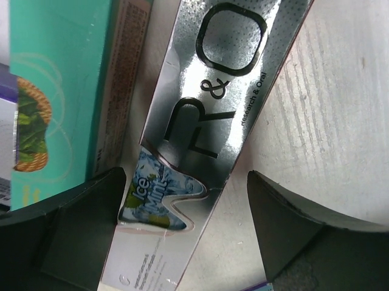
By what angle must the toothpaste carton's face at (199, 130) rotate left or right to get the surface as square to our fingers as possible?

turn it 5° right

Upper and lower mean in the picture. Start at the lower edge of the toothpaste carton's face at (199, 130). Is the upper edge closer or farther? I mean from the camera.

closer

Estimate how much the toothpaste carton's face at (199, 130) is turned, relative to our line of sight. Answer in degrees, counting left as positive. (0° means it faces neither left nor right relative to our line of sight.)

4

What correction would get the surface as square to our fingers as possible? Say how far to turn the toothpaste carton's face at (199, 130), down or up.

turn it 28° down

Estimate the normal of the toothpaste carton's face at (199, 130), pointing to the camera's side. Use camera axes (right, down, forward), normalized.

[-0.08, 0.38, -0.92]

